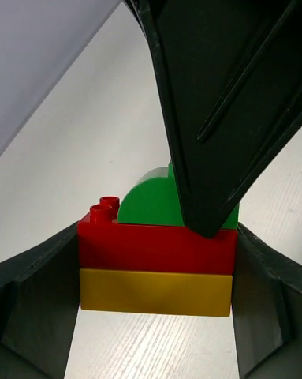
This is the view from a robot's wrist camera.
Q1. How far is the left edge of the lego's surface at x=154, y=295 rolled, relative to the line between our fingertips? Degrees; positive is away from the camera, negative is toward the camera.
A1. 4

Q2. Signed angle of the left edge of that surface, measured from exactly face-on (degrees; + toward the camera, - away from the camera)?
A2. -7

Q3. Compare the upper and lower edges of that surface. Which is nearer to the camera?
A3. upper

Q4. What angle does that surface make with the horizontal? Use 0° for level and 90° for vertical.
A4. 38°

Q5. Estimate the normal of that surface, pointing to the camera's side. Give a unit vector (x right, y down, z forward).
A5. x=-0.12, y=0.16, z=-0.98

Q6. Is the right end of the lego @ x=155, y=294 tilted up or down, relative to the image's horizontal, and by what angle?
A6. down by 3°

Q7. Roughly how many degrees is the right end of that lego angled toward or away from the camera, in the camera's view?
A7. toward by 6°

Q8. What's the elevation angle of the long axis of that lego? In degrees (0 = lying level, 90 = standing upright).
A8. 12°

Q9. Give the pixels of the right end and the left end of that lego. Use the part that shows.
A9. x=232, y=297 and x=77, y=289

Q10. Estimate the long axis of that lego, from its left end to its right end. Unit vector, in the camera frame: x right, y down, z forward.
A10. x=0.99, y=0.02, z=-0.12

